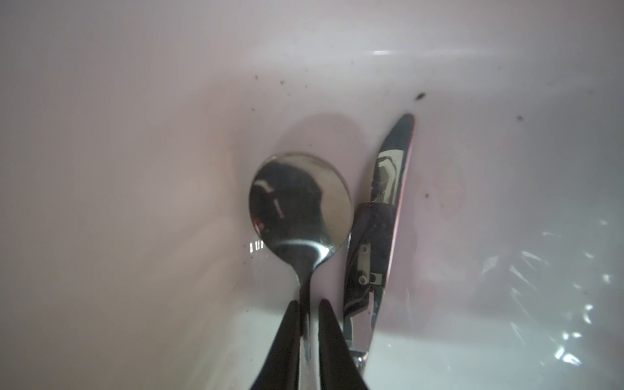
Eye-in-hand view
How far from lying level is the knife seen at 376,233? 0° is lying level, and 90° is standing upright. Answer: 1 degree
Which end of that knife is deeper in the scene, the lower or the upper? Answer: lower
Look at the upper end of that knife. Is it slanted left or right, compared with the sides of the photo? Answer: right
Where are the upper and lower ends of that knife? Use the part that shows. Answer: 401,113 and 347,368
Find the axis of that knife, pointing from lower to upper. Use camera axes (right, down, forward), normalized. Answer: x=0.12, y=-0.94, z=-0.31
